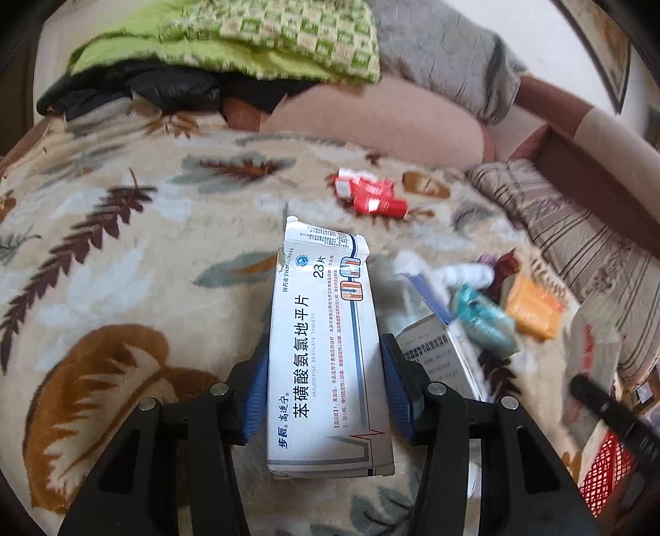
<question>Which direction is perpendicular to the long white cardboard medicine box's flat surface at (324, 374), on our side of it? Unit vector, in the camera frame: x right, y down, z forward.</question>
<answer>[0.19, -0.61, -0.77]</answer>
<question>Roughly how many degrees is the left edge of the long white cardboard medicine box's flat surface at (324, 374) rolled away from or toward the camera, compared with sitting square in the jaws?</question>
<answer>toward by 10 degrees</answer>
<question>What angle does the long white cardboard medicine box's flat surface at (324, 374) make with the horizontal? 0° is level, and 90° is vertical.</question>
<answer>10 degrees</answer>
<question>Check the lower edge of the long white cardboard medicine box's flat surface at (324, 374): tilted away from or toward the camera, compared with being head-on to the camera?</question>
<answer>toward</answer>
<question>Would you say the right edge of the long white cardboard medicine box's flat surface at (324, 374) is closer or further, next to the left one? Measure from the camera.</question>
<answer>further</answer>
